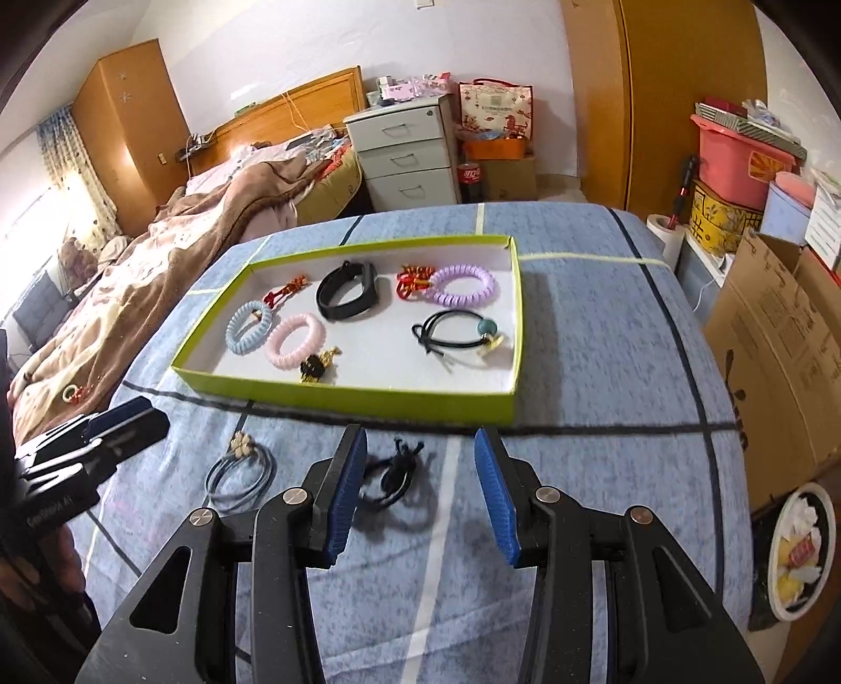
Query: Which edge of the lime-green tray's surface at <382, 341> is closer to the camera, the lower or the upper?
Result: Lower
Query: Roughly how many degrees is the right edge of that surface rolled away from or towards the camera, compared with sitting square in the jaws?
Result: Towards by 12°
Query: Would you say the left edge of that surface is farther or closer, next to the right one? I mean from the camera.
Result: Farther
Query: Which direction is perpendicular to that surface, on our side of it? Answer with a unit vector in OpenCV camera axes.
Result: x=-0.20, y=-0.66, z=-0.72
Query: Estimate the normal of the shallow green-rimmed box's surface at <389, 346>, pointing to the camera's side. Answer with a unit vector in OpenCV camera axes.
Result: x=-0.19, y=-0.66, z=-0.72
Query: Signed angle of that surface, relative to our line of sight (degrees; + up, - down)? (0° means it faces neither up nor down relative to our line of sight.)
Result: 43
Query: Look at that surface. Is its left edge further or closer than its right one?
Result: Further
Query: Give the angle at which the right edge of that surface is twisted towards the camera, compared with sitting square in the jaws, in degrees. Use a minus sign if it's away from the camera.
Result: 12
